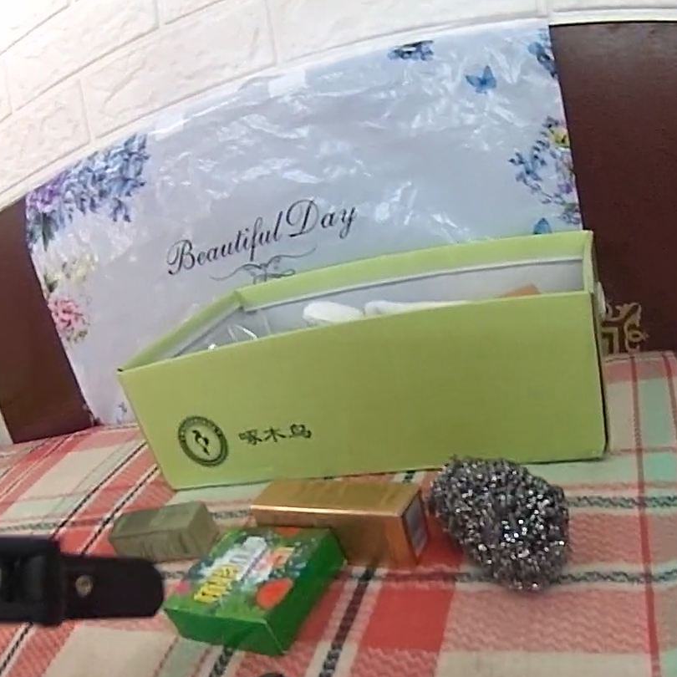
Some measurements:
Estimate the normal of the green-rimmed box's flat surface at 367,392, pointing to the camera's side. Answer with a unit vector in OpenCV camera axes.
x=-0.33, y=0.39, z=-0.86

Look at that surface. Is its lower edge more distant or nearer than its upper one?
More distant

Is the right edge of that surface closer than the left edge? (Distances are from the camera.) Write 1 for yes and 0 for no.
1

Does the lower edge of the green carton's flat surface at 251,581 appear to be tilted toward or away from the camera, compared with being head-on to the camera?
Toward the camera

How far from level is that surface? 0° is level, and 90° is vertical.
1 deg

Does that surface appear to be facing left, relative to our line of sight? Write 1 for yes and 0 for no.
1

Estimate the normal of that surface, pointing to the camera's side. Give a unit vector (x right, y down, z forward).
x=-0.27, y=-0.92, z=-0.27

